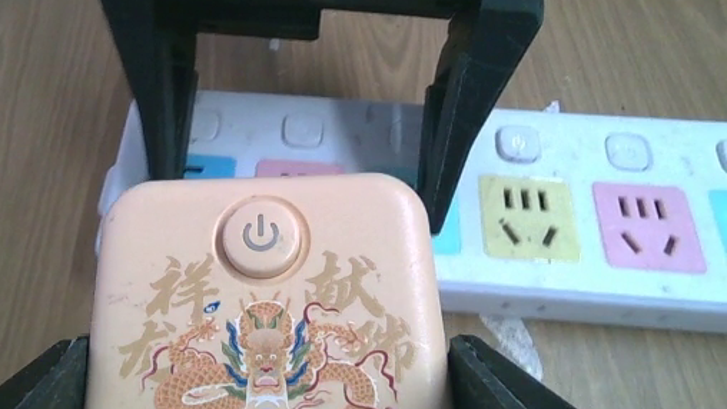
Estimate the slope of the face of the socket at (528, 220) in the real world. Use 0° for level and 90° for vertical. 0 degrees
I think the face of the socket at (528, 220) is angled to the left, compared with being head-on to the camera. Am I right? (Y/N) N
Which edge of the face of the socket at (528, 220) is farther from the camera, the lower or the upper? the upper edge
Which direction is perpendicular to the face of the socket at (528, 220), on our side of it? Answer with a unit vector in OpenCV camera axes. x=0.11, y=-0.43, z=-0.90
